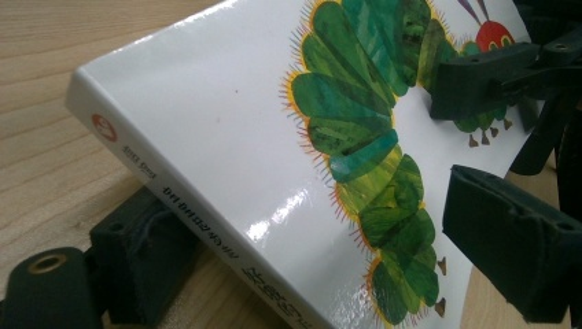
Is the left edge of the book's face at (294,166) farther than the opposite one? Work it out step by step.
Normal (right, down, forward): x=0.51, y=-0.16, z=-0.85
Result: nope

